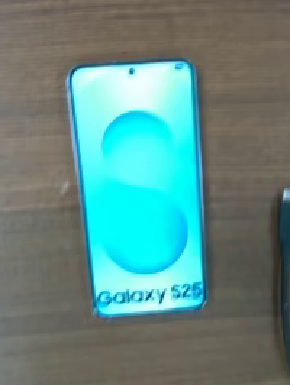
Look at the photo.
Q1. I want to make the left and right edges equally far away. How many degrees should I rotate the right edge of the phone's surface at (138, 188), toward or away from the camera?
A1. Turn it toward the camera by 2 degrees

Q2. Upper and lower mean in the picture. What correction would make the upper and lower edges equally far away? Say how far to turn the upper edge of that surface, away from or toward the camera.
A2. Turn it away from the camera by 5 degrees

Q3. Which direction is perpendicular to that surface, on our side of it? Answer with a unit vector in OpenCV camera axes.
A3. [0.05, 0.09, -0.99]

